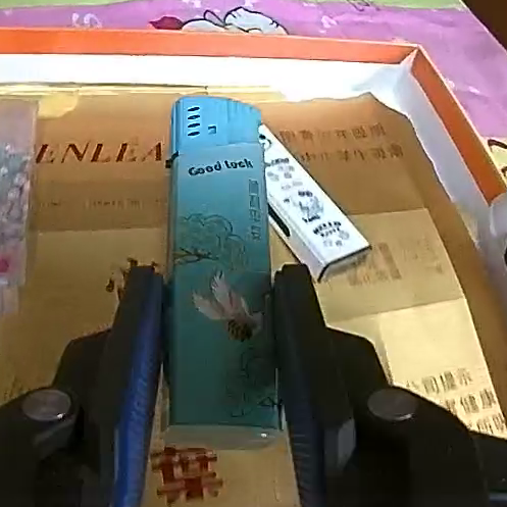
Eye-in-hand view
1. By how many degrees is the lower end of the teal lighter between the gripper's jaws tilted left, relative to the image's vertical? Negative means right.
-1
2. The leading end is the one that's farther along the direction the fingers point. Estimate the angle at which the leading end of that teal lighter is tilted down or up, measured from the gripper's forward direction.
Up by 37 degrees.
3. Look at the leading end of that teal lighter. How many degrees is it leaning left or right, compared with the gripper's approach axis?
Left by 1 degree.
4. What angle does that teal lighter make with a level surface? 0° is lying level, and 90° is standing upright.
9 degrees.
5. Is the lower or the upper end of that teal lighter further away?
Upper.
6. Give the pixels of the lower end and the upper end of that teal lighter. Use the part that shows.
column 220, row 447 and column 217, row 95
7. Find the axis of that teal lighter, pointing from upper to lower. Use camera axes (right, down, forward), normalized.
[0.04, 0.90, -0.44]
